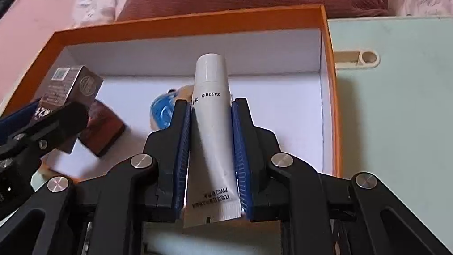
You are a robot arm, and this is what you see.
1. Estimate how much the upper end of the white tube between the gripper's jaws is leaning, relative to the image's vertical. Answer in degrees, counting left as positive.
0
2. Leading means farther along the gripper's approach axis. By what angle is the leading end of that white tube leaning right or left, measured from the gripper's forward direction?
0°.
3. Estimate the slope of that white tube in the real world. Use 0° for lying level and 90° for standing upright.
3°.
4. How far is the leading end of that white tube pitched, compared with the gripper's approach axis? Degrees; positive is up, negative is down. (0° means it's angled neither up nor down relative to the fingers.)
31
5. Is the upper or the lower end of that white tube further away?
Upper.
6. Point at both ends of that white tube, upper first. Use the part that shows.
(x=211, y=53) and (x=211, y=227)
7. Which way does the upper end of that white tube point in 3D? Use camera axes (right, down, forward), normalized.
(-0.03, -0.90, 0.43)
